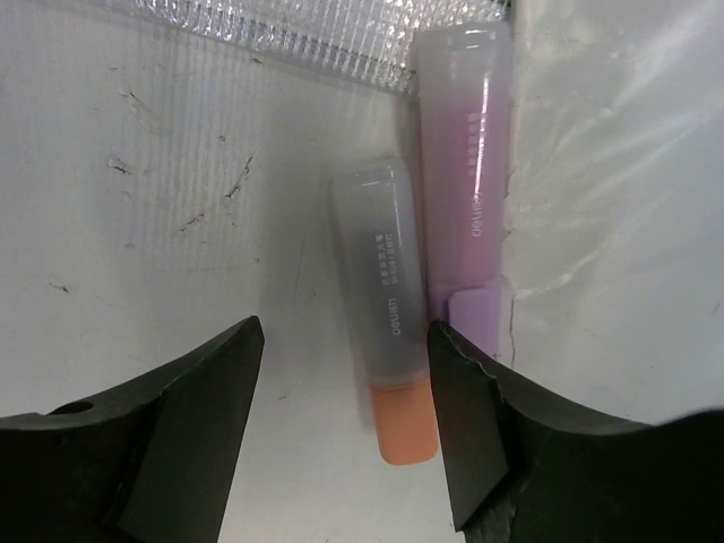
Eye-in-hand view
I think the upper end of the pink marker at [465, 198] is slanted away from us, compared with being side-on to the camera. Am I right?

no

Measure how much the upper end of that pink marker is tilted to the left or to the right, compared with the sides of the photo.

0 degrees

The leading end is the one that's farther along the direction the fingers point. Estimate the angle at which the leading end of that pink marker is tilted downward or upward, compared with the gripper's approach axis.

upward by 62 degrees

